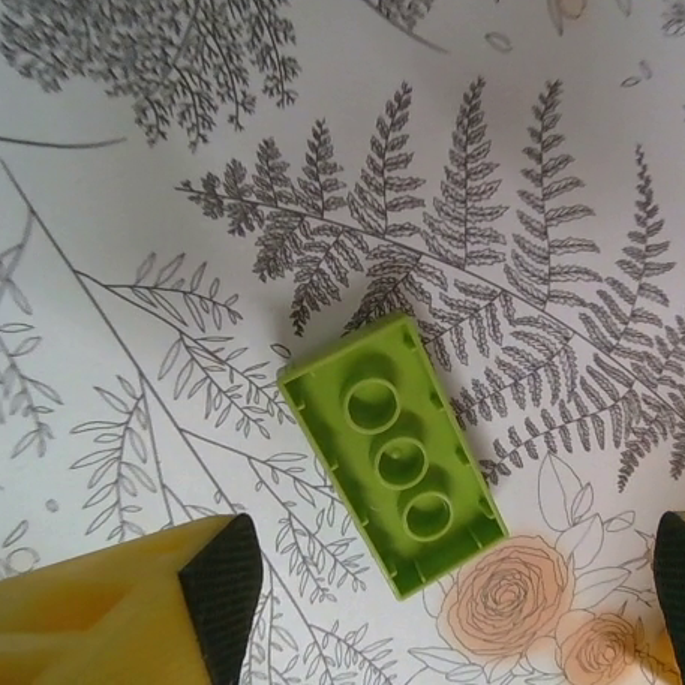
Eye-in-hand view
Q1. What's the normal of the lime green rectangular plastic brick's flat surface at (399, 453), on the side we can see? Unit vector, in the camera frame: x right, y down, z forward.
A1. (0.13, 0.21, -0.97)

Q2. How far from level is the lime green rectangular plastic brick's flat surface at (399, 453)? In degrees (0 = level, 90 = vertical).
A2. 0 degrees

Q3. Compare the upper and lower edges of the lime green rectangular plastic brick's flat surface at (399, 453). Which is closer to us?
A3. The upper edge

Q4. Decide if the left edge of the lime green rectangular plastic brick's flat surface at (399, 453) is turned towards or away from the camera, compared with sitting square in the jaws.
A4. Towards the camera

